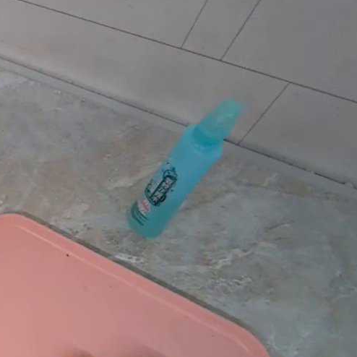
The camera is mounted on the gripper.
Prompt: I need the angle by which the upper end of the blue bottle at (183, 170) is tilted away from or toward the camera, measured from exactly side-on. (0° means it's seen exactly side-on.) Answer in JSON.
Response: {"direction": "toward", "degrees": 47}

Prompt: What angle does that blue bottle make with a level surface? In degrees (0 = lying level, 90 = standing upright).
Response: 86 degrees

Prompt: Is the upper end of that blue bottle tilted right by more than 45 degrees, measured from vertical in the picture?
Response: no

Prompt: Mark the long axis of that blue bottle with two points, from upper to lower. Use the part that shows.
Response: (235, 100) and (137, 233)

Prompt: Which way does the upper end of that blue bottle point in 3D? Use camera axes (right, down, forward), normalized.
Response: (0.36, -0.58, -0.73)

